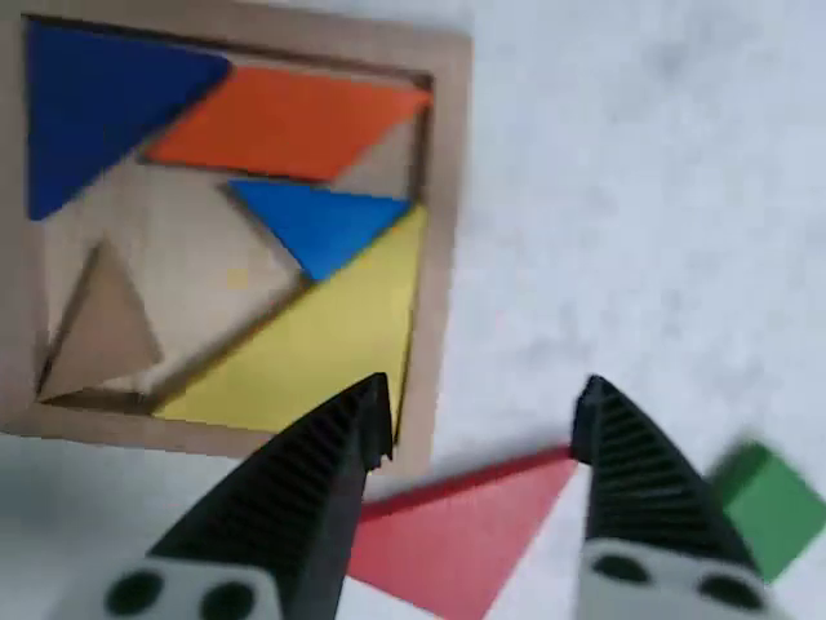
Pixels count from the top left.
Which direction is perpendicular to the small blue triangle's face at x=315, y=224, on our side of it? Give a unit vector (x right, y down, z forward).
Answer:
x=0.08, y=0.15, z=-0.99
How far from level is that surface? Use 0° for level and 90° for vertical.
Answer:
5 deg
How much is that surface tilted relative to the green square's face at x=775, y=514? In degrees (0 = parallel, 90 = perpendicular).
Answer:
3 deg
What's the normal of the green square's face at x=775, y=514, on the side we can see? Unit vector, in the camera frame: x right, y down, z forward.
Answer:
x=0.08, y=0.19, z=-0.98
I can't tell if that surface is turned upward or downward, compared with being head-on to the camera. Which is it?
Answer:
down
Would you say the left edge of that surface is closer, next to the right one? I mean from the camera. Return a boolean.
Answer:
true
